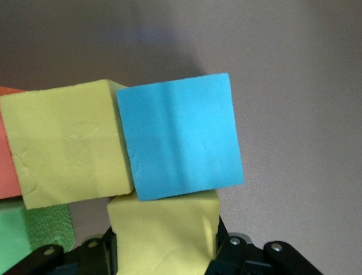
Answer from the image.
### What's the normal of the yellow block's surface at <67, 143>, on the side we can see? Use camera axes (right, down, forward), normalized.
(0.05, 0.11, -0.99)

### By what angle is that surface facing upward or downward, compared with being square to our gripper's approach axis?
0°

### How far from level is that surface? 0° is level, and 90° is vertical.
3°

